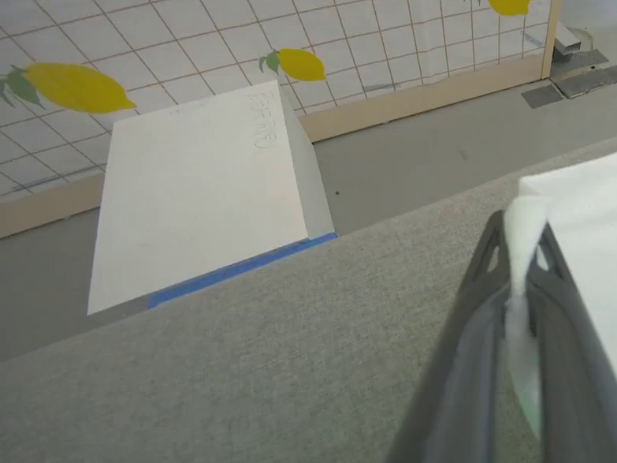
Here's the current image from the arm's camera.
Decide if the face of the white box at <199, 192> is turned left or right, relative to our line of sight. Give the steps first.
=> Normal (right, down, forward): x=-0.36, y=-0.48, z=-0.80
Result: left
